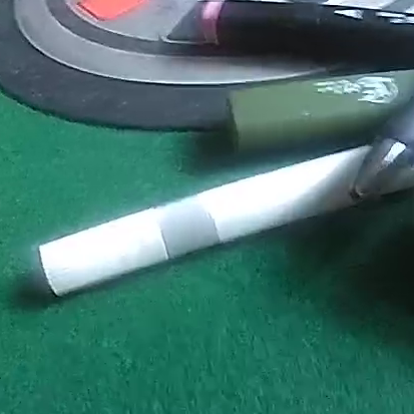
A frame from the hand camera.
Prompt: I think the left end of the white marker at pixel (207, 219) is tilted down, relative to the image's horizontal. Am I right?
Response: yes

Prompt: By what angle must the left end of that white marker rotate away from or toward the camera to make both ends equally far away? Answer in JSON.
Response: {"turn": "away", "degrees": 4}

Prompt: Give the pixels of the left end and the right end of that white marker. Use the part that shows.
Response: (44, 273) and (373, 171)

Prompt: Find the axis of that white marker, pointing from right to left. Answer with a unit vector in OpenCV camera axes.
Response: [-0.96, 0.29, -0.07]

